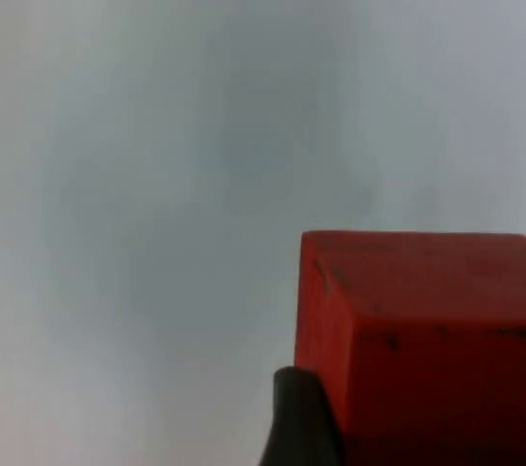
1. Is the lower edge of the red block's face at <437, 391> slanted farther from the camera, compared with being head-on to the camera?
yes
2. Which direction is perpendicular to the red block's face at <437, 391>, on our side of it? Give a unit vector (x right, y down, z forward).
[0.04, 0.22, -0.97]
